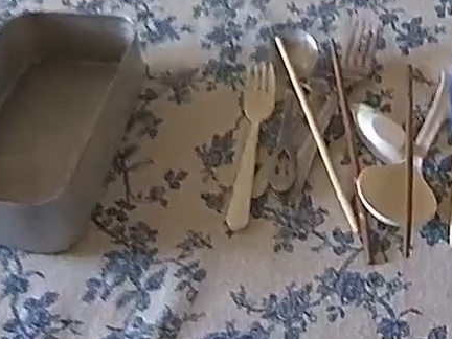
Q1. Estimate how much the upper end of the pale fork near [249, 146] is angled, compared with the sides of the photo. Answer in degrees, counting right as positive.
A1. 10

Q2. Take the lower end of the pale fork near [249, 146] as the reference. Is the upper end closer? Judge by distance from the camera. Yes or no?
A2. No.

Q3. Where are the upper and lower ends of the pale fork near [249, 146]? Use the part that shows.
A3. [264, 61] and [233, 231]

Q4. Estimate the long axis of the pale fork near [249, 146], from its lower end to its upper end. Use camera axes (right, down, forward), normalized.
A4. [0.15, -0.72, 0.68]

